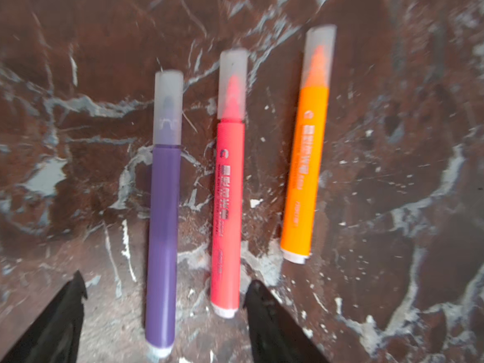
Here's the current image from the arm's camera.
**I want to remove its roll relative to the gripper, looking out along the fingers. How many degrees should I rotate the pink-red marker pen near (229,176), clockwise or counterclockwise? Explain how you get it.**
Ends: upper (232,49); lower (225,317)
Axis, lower to upper (right, down, forward): [0.04, -0.99, -0.09]
Fingers: [-0.24, -0.57, 0.79]
Result: turn it 3° CCW

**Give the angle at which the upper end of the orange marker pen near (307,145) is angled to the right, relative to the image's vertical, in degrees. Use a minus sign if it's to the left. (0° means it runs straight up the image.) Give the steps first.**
Ends: upper (322,25); lower (293,261)
Result: 7

